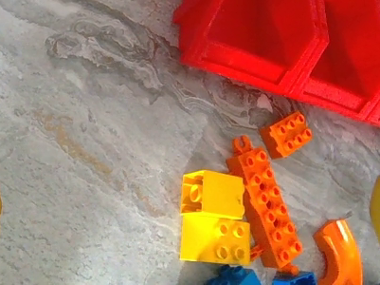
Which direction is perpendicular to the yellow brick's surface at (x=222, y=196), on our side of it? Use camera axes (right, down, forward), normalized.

[0.52, -0.19, -0.83]

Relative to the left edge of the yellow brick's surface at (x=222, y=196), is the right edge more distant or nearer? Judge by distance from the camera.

More distant

